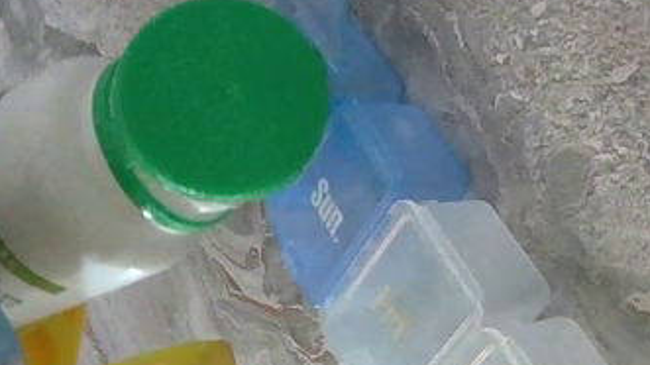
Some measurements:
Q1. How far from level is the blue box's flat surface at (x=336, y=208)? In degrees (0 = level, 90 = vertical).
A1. 6 degrees.

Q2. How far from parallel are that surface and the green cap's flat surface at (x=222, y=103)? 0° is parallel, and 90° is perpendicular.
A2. 62 degrees.

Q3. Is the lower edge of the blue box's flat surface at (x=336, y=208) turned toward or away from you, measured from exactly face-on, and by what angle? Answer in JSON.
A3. {"direction": "away", "degrees": 4}

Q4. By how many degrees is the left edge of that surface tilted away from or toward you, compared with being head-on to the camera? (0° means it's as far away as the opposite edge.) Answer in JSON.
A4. {"direction": "away", "degrees": 55}

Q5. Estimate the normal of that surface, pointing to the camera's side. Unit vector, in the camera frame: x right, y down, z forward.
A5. [-0.83, 0.02, -0.56]

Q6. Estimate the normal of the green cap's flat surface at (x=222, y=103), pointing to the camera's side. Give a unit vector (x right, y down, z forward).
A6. [0.11, -0.03, -0.99]

